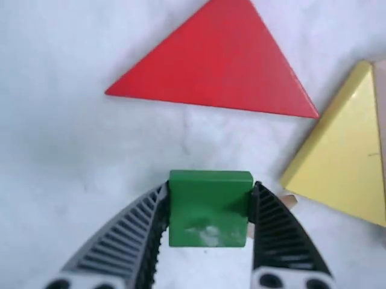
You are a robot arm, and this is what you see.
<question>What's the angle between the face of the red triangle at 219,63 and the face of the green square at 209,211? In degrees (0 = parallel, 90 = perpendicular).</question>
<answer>2 degrees</answer>
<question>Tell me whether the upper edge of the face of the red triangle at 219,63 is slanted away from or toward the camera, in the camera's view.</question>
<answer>Toward</answer>
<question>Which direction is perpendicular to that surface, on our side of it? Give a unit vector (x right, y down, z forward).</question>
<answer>[-0.01, 0.42, -0.91]</answer>
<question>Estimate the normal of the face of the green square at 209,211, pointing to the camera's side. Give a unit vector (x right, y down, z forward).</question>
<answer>[0.01, 0.39, -0.92]</answer>
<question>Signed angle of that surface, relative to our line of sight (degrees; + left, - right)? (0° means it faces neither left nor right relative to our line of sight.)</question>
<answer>-4</answer>
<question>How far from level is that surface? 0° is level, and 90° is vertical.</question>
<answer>4 degrees</answer>
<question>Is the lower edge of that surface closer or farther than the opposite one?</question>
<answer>Farther</answer>
